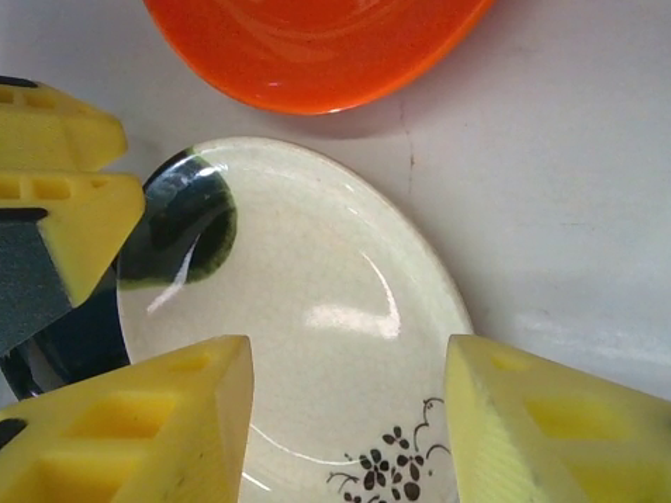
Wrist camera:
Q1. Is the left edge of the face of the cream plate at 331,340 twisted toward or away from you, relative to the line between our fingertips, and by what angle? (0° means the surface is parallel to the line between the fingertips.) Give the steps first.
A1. Normal (right, down, forward): x=-0.55, y=0.28, z=-0.79
Line between the fingertips: x=1.00, y=0.01, z=-0.02
Result: Away by 32°

